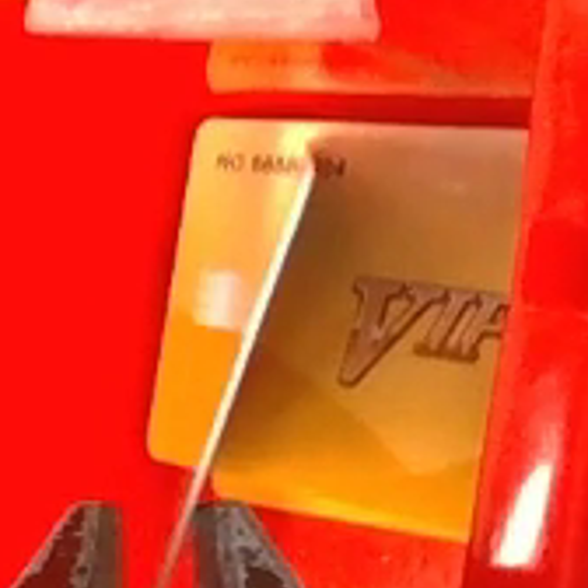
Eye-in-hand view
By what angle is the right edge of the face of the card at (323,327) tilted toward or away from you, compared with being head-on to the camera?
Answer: 34° toward me.
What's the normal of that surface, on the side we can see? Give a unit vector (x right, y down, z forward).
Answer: [-0.57, -0.13, -0.81]
